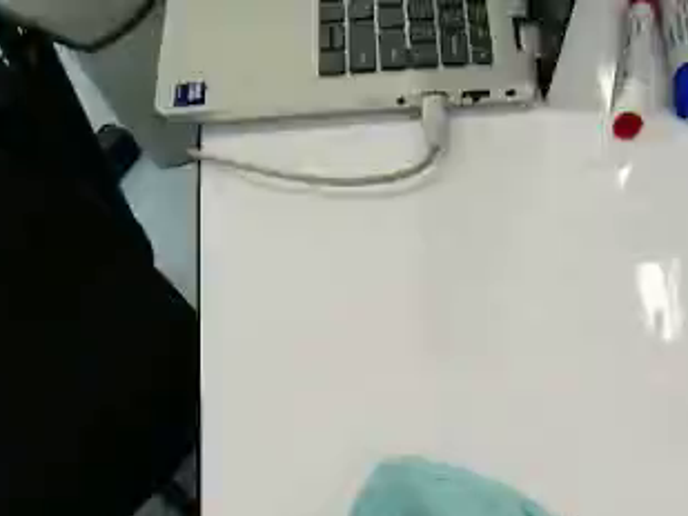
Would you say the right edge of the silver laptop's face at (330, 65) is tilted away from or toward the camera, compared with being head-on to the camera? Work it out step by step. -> Normal (right, down, forward): (-0.16, -0.64, -0.75)
Result: toward the camera
